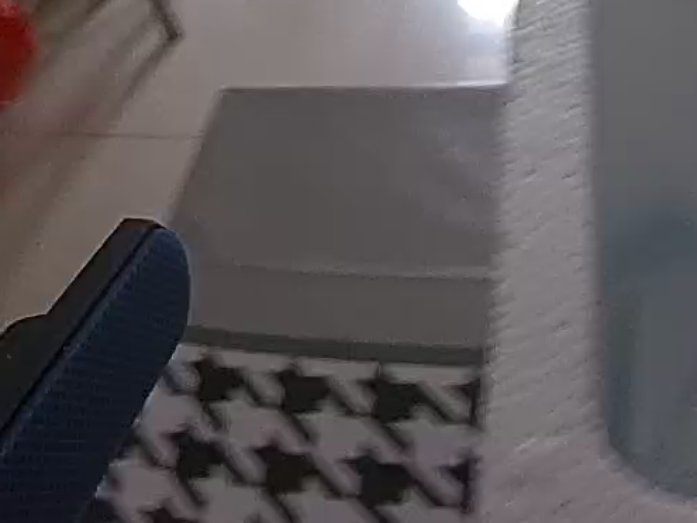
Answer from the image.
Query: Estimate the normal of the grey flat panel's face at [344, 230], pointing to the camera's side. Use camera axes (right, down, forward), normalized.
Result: (-0.21, -0.62, -0.76)
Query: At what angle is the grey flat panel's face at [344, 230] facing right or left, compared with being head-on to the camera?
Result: 16° left
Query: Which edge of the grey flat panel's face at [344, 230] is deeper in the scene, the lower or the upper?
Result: The upper edge
